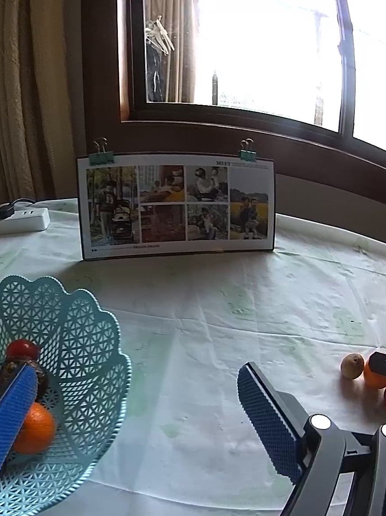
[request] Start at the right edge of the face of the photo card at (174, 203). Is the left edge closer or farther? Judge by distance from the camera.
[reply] Closer.
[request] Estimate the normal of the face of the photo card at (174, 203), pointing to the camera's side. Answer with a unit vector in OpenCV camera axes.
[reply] [0.28, 0.22, -0.94]
